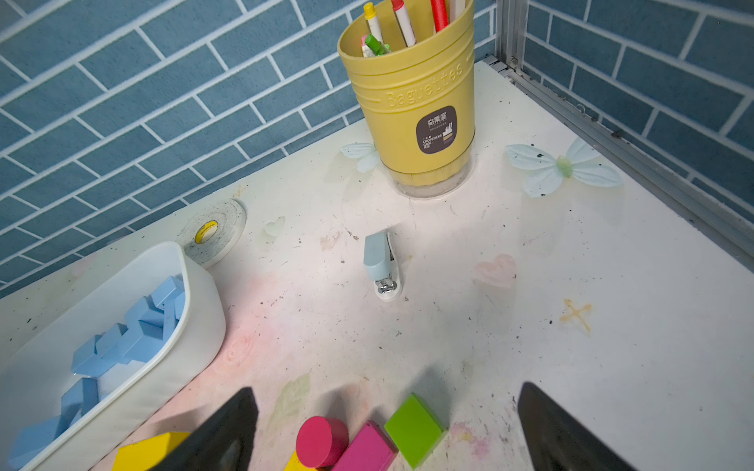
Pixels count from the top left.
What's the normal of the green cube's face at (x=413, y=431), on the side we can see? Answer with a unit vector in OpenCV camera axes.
x=-0.32, y=-0.57, z=-0.76

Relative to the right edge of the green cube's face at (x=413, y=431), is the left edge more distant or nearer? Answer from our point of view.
More distant.

